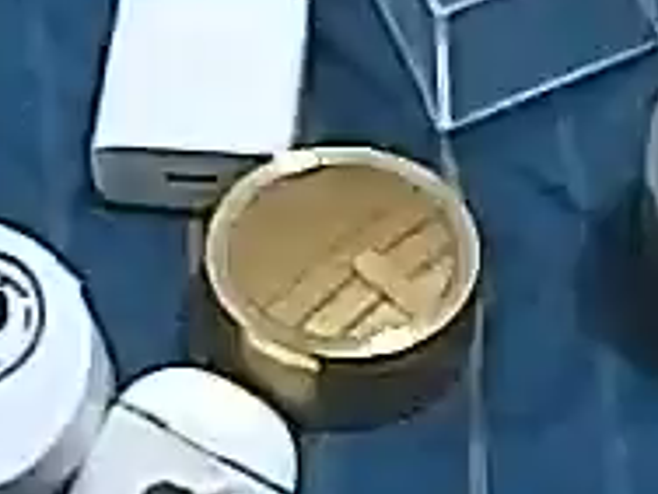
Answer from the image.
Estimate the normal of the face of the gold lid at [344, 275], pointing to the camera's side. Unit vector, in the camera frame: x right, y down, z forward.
[-0.07, -0.52, -0.85]

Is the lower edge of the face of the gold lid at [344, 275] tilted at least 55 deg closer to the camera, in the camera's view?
no

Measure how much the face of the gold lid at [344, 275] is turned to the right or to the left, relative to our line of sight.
4 deg to the left

